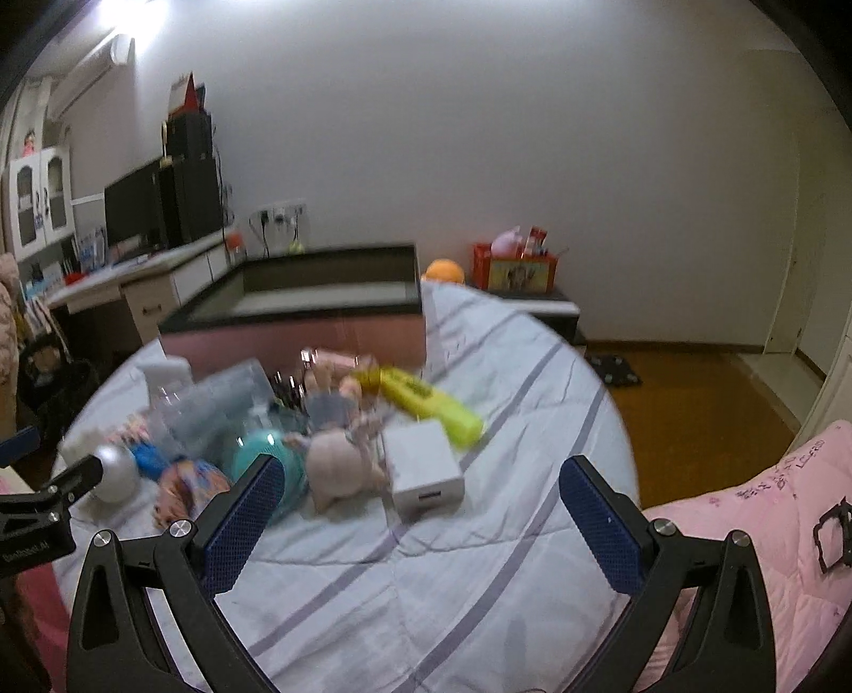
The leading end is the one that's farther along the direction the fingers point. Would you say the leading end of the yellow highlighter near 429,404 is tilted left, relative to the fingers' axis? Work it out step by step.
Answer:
Ends: left 376,373; right 482,434
Axis, right to left (right, down, forward): [-0.70, -0.30, 0.65]
Fingers: [-0.02, -0.20, 0.98]
Result: yes
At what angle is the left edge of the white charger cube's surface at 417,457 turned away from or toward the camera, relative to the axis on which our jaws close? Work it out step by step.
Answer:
Normal (right, down, forward): [-0.06, -0.87, -0.48]
Line between the fingertips: [1.00, 0.00, 0.02]
Result: 4° away
